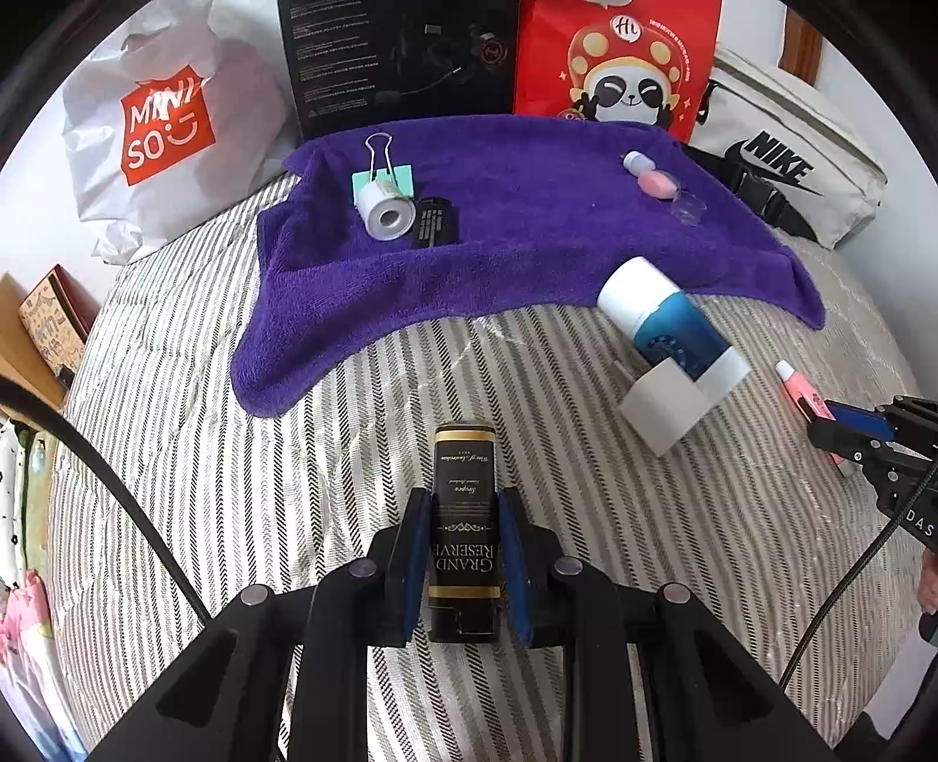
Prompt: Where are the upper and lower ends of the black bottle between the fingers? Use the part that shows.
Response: 463,424 and 464,643

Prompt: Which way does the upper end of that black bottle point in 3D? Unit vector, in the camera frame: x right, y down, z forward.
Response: (-0.01, -0.84, 0.54)

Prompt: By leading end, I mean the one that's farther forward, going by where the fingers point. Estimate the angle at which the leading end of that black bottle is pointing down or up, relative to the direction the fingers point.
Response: 46° up.

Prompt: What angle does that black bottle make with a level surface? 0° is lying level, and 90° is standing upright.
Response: 1°.

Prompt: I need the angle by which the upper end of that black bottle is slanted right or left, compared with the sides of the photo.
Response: 0°.

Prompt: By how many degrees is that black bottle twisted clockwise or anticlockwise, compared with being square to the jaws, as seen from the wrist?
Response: 0°.

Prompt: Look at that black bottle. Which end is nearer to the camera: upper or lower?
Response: The lower end.

